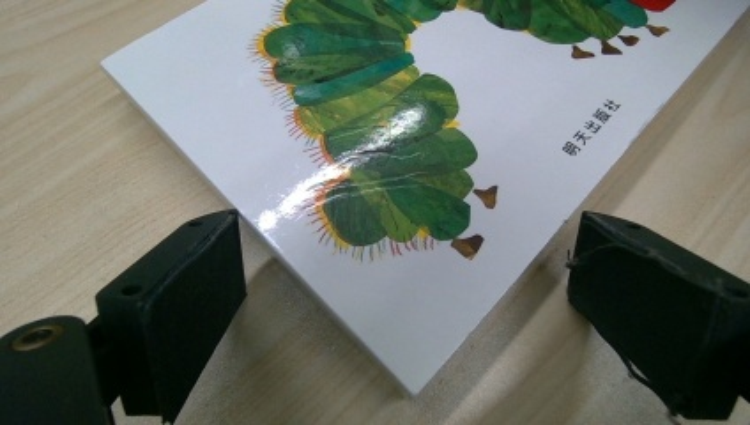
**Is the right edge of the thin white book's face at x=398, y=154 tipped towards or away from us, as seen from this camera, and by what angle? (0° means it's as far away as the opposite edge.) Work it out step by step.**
Normal (right, down, forward): (0.03, -0.41, -0.91)
Result: Away by 5 deg

